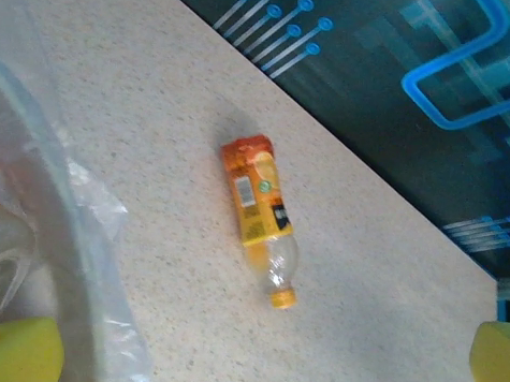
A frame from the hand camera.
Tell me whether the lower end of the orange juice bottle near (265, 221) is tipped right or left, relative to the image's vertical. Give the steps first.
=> Ends: lower (288, 307); upper (244, 138)
Result: Right.
